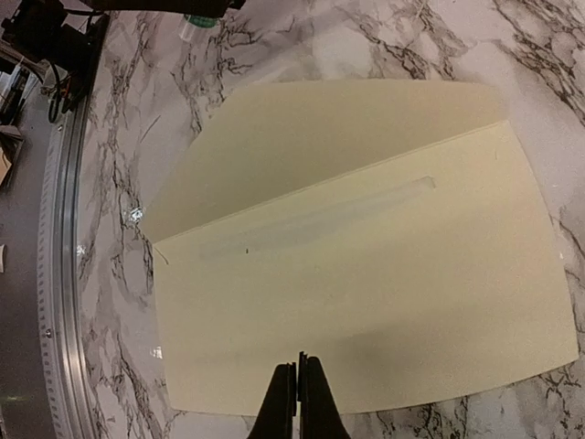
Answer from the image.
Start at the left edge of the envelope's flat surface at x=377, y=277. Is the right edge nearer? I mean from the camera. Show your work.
Normal (right, down, forward): [-0.42, -0.20, -0.88]
Result: yes

